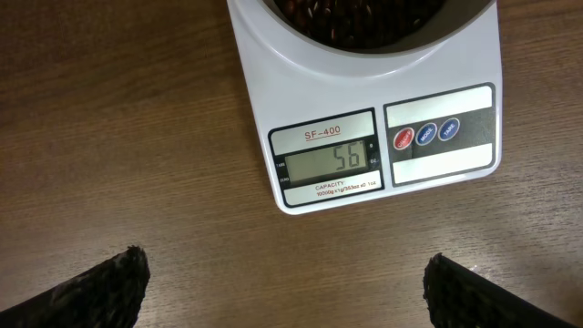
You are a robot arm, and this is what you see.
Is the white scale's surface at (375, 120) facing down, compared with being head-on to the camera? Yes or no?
yes
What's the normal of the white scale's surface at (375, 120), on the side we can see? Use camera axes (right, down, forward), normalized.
(0.00, 0.29, -0.96)
